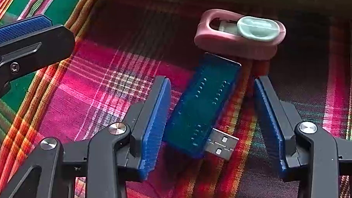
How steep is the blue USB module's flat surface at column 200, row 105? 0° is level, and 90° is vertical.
4 deg
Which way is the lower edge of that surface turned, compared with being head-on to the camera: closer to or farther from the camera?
closer
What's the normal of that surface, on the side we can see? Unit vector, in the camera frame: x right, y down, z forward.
(-0.19, -0.26, -0.95)
